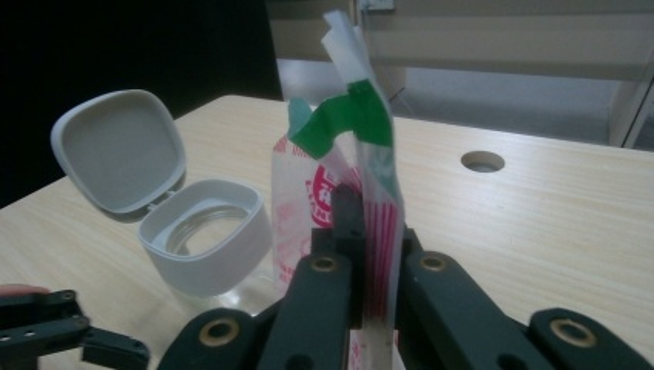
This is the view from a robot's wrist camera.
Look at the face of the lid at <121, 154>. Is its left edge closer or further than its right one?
closer
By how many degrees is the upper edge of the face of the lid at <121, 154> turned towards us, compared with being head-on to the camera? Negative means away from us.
10
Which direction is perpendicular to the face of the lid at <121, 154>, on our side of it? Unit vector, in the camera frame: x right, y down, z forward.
[0.89, 0.20, -0.41]
